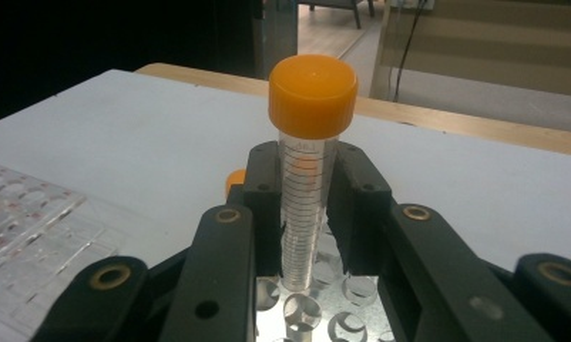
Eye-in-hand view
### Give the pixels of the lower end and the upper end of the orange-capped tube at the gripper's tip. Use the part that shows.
(293,291) and (318,55)

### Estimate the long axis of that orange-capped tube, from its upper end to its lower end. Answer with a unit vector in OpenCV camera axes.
[-0.02, 0.67, 0.74]

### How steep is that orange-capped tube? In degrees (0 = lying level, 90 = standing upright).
81°

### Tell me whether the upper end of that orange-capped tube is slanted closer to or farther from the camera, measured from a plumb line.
closer to the camera

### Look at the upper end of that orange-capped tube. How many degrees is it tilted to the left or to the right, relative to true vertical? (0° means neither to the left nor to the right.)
to the right by 2°

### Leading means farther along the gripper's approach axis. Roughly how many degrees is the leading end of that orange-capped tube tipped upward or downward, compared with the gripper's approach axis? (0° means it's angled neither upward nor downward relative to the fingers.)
downward by 59°

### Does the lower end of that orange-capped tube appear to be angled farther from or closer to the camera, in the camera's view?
farther from the camera

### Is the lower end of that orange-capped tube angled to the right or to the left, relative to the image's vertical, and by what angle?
to the left by 6°

